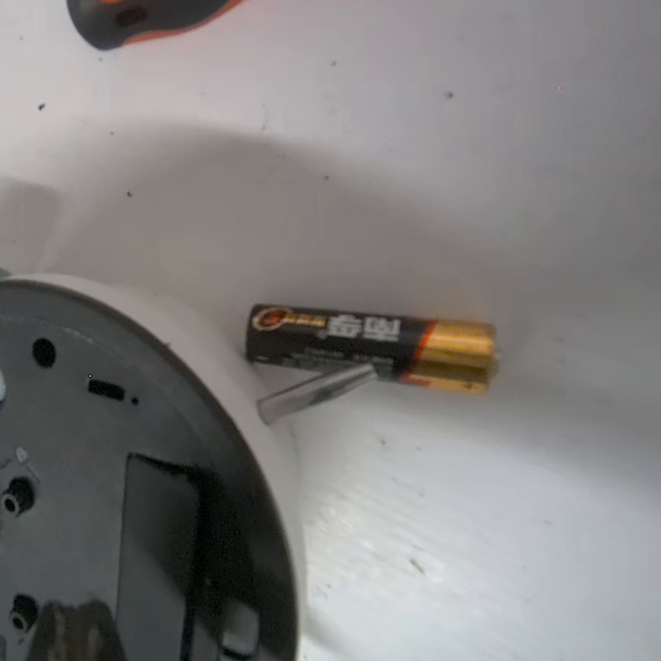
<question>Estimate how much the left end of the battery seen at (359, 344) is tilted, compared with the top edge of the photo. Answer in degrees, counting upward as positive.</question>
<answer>8</answer>
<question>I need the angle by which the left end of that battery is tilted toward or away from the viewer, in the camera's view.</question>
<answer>5° away</answer>
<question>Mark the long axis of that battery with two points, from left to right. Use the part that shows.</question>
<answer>(246, 329) and (497, 362)</answer>
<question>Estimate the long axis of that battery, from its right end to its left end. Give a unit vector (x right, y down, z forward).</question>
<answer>x=-0.98, y=-0.13, z=0.12</answer>
